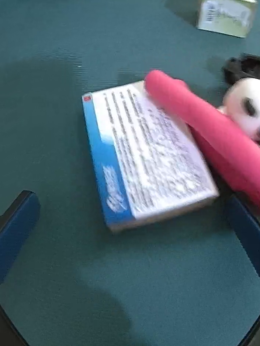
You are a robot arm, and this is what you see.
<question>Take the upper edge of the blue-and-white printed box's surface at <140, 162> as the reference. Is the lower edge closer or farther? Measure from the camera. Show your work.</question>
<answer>Normal (right, down, forward): [-0.09, -0.38, -0.92]
Result: Closer</answer>
